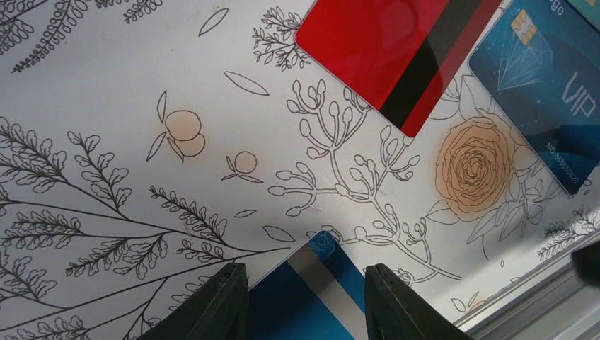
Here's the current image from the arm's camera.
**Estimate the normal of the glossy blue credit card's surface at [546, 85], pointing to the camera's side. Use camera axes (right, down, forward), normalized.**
x=0.28, y=0.16, z=-0.95

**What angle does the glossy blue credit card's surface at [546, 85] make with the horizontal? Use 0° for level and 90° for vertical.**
0°.

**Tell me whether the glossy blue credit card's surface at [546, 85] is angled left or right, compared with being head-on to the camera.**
Right.

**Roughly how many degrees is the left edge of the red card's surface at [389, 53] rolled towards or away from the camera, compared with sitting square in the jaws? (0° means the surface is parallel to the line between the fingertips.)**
Towards by 18°.

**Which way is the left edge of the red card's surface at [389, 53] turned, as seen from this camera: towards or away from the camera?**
Towards.

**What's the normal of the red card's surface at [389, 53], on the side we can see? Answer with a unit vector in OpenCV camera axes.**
x=0.29, y=0.16, z=-0.94

